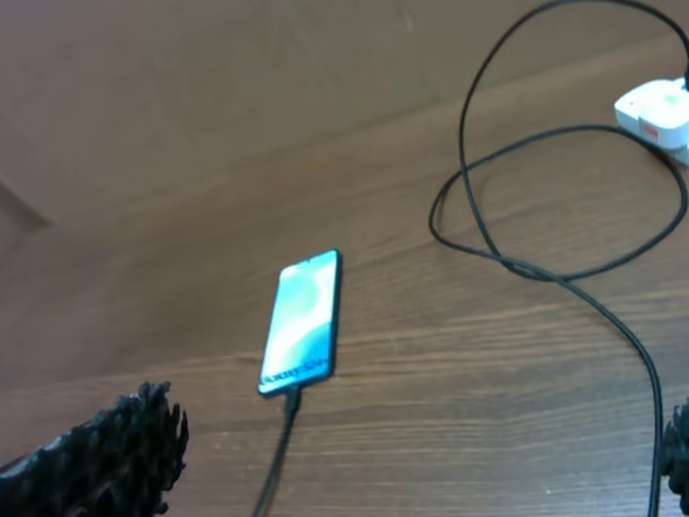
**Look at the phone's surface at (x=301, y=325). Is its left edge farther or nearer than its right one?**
Farther

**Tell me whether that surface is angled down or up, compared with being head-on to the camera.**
Up

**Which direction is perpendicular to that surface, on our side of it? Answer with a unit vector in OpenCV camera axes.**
(-0.51, -0.63, -0.59)

